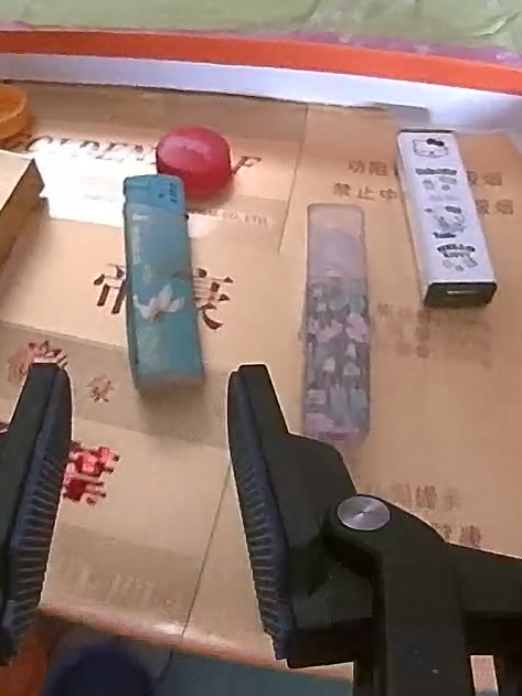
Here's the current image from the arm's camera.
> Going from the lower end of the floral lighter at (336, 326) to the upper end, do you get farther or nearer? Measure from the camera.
Farther.
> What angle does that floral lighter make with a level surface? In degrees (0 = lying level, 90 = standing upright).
5°.
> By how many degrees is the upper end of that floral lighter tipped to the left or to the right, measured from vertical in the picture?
0°.
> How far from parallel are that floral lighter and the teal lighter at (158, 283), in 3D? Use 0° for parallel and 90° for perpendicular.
10°.
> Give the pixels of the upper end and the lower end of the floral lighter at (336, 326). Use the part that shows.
(334, 202) and (334, 450)
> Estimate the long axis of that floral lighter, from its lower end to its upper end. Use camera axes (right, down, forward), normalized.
x=0.05, y=-0.91, z=0.42
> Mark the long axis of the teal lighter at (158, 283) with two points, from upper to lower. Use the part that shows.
(153, 173) and (162, 392)
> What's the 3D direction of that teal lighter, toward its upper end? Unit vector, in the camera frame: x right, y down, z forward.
x=-0.12, y=-0.89, z=0.43
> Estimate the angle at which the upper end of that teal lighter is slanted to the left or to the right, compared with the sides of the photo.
Left by 2°.
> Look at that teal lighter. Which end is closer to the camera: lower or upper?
Lower.
